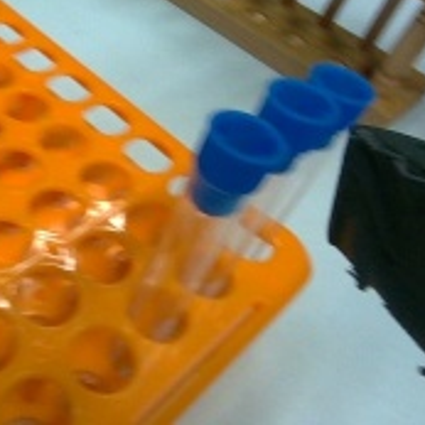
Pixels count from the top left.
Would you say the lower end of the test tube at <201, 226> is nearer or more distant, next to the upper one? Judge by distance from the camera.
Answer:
more distant
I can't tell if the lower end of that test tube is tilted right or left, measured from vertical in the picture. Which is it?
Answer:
left
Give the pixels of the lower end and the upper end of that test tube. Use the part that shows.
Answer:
<144, 335> and <256, 117>
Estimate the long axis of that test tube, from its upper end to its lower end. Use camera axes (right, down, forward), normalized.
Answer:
x=-0.31, y=0.59, z=0.75
